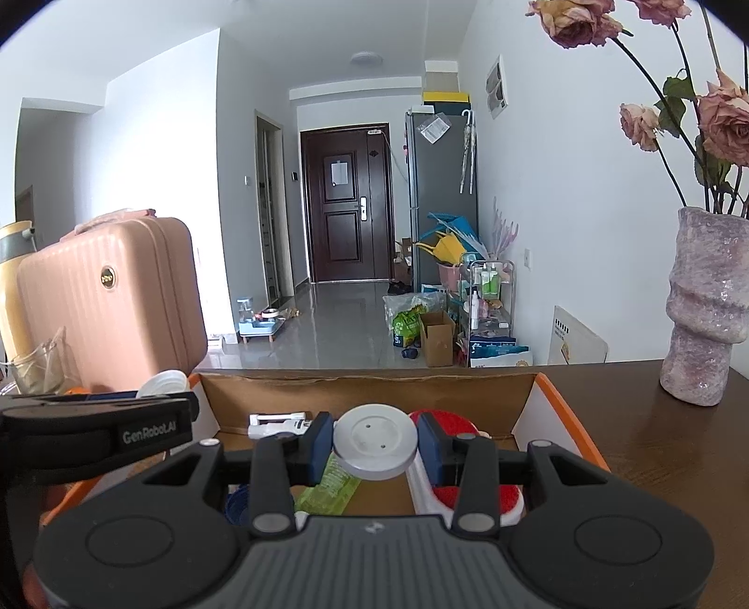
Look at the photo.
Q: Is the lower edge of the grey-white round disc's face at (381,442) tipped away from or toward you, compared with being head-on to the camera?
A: Toward me
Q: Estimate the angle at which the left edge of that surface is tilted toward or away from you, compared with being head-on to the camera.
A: Away from me by 5 deg
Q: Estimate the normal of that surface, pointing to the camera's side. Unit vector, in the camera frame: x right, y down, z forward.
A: x=-0.08, y=-0.85, z=-0.52
